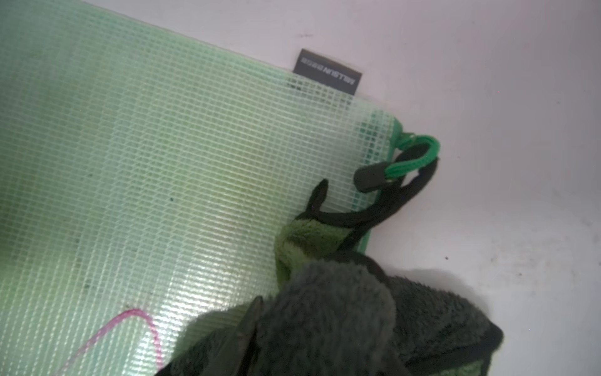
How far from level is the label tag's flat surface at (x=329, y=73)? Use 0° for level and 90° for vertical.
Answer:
1°
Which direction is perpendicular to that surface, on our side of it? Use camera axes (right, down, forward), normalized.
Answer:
x=0.06, y=0.01, z=-1.00
